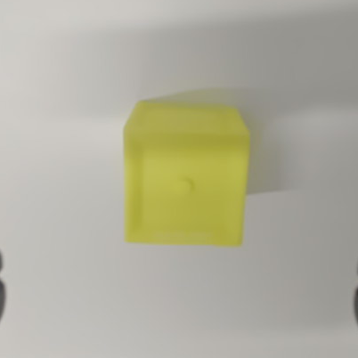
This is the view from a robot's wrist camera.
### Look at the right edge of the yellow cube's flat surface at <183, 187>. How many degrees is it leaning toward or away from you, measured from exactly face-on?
0°

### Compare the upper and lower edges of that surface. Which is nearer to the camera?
Upper

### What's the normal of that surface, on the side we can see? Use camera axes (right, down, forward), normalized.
x=-0.01, y=0.35, z=-0.94

